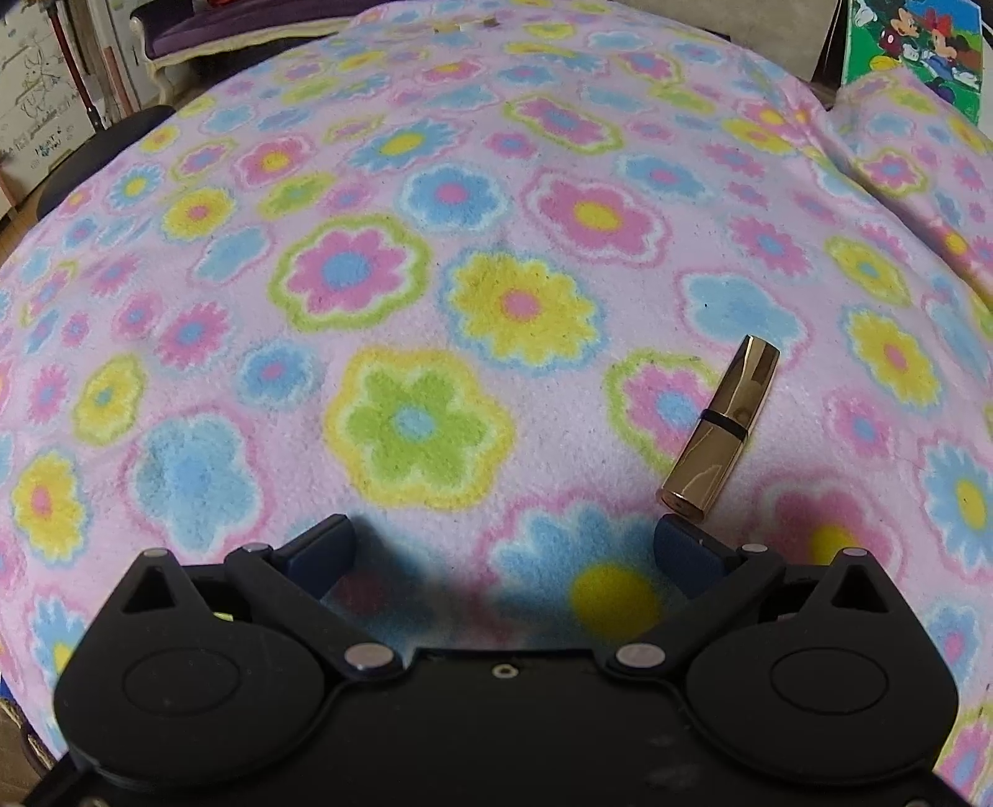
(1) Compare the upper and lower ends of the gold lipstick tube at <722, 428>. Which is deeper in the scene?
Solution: Upper.
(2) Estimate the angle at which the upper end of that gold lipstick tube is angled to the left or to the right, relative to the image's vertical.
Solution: 26 degrees right.
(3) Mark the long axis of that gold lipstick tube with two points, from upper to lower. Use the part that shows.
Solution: <762, 340> and <677, 513>
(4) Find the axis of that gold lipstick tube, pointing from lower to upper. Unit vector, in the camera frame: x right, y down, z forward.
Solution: (0.58, -0.77, 0.27)
